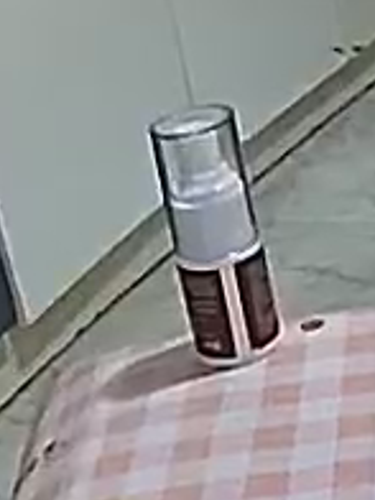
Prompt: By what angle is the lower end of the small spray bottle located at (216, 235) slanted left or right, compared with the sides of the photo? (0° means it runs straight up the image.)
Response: right by 12 deg

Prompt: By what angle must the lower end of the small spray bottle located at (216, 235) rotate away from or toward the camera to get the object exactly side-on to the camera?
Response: turn it toward the camera by 13 deg

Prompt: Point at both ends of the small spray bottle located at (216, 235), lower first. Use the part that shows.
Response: (243, 359) and (189, 111)

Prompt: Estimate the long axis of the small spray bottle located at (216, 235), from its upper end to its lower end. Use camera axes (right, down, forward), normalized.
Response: [0.23, 0.95, 0.22]

